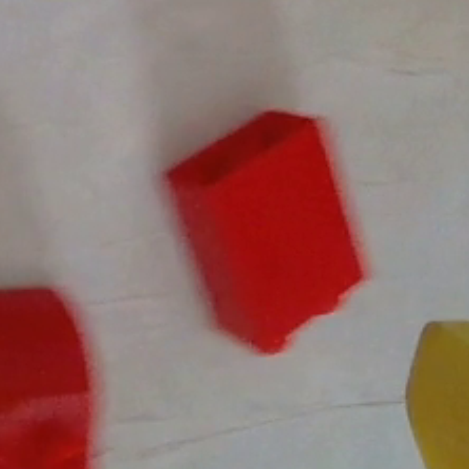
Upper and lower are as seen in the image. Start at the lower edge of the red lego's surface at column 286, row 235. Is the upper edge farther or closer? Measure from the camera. closer
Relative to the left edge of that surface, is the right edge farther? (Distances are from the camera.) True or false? true
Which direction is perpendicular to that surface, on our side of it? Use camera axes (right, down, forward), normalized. (0.59, 0.23, -0.77)
